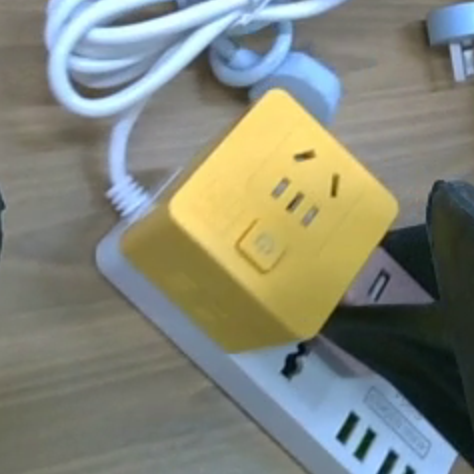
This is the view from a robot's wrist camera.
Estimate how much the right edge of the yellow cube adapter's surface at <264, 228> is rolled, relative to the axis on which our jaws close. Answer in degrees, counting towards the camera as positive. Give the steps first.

Normal (right, down, forward): x=0.38, y=-0.18, z=-0.91
Line between the fingertips: x=1.00, y=-0.01, z=-0.02
Result: -23

